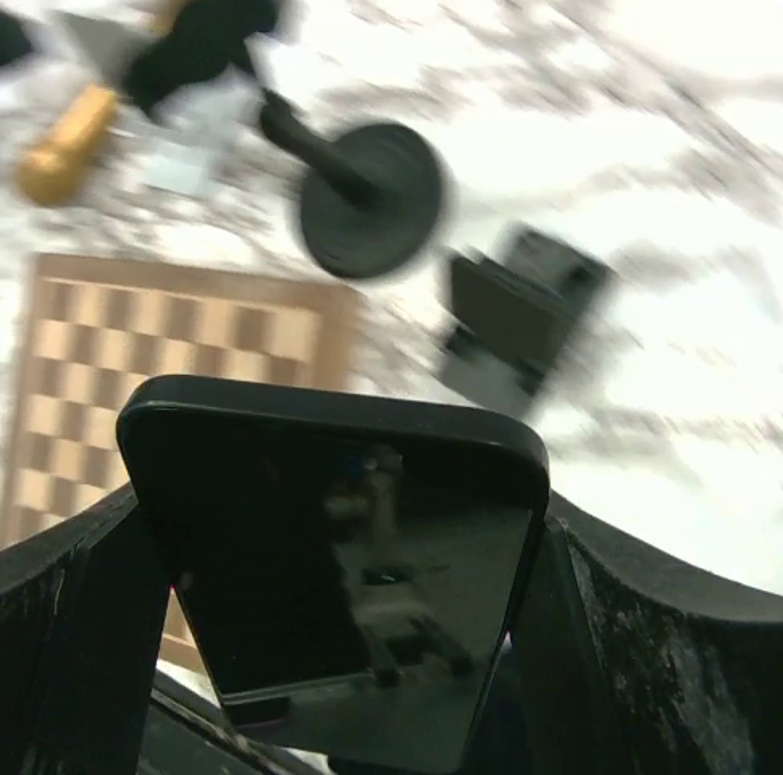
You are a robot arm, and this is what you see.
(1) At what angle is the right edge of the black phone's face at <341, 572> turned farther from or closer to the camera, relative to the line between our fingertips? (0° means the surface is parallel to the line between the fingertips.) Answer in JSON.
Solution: {"direction": "closer", "degrees": 7}
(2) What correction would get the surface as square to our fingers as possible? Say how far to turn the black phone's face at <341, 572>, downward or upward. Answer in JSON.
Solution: {"turn": "down", "degrees": 12}
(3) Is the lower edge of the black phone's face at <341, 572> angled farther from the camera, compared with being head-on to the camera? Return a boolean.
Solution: True
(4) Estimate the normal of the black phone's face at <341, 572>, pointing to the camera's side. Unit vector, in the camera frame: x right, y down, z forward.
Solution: [-0.08, 0.61, -0.79]
